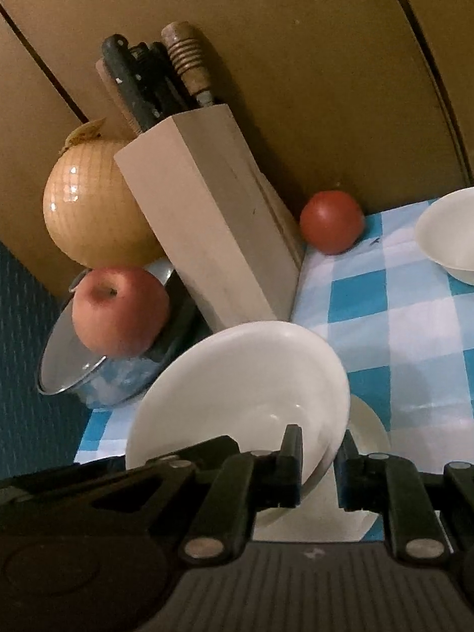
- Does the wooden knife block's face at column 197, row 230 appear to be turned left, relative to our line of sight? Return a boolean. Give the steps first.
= Normal (right, down, forward): [-0.33, 0.56, -0.76]
Result: true
